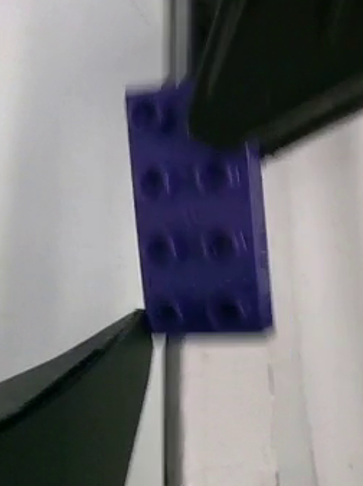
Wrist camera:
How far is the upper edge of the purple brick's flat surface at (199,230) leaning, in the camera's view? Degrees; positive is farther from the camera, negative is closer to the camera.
1

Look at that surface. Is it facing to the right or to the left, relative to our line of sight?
to the left

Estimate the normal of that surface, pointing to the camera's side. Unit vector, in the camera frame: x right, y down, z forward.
x=-0.38, y=0.00, z=-0.92

